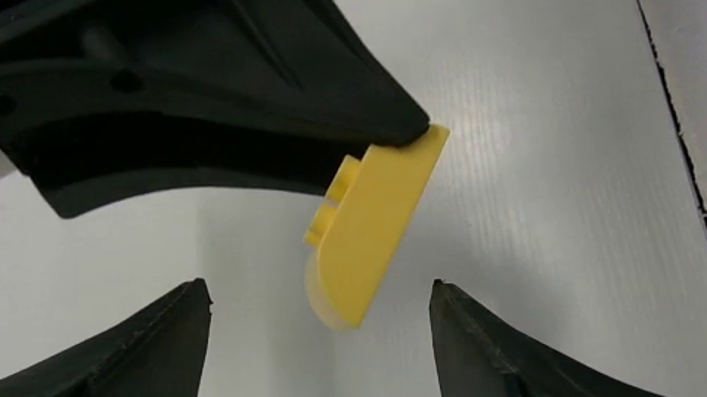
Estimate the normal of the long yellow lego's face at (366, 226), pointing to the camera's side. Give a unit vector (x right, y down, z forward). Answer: [0.12, -0.27, -0.96]
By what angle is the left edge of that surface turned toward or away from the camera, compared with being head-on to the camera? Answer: 8° toward the camera
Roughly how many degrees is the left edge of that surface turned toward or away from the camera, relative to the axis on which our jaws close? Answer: 6° toward the camera
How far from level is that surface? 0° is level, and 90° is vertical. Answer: 29°
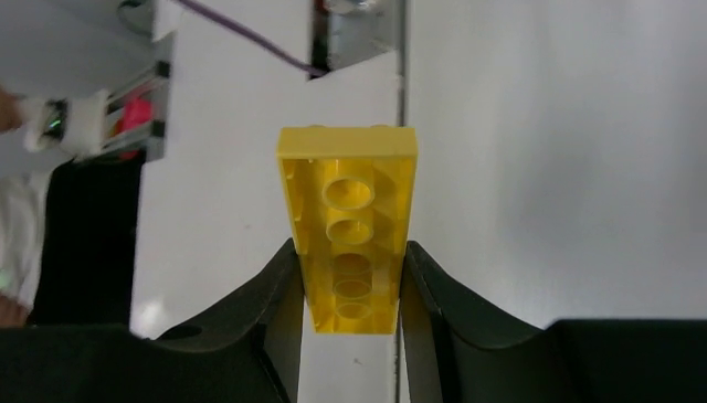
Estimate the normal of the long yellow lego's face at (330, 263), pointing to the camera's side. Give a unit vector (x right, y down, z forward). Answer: [0.00, 0.72, -0.70]
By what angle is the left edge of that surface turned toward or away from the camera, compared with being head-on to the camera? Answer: 4° away from the camera
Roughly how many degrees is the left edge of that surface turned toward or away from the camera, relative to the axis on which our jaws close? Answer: 0°
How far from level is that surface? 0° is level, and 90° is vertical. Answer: 64°
